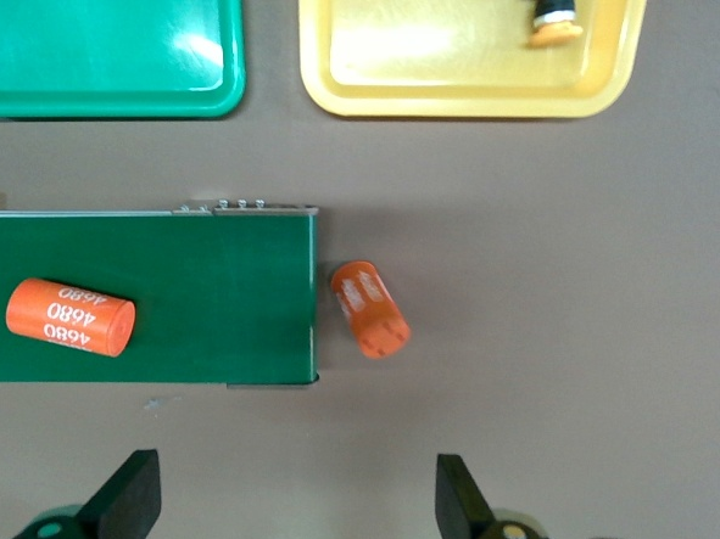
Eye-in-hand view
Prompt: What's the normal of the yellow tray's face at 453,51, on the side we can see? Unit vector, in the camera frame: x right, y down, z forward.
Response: x=0.06, y=0.28, z=-0.96

